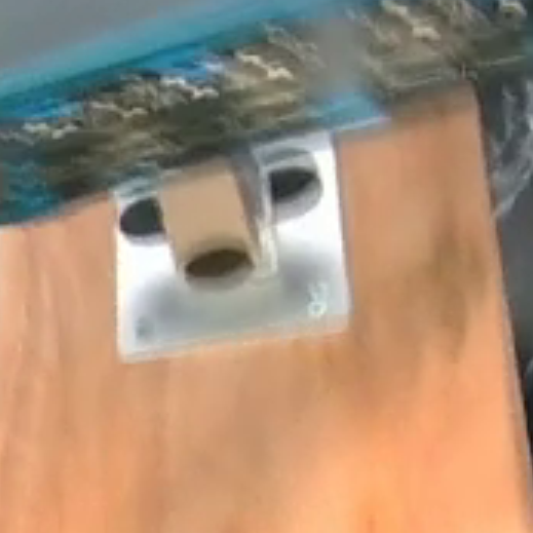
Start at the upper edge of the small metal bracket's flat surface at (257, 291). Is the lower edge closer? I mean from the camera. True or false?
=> True
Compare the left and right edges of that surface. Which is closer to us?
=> The right edge
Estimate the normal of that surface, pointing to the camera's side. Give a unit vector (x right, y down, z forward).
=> x=-0.13, y=-0.56, z=-0.82
